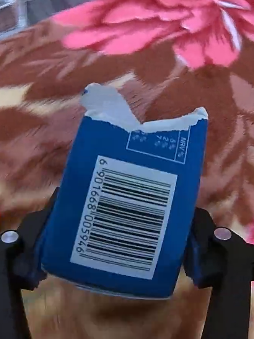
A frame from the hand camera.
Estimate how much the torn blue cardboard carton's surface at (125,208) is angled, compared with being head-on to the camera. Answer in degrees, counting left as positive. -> -5
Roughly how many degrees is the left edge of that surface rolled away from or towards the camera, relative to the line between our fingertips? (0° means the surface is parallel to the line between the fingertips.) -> Towards by 3 degrees
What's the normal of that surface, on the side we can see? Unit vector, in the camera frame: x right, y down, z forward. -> [0.10, -0.15, -0.98]
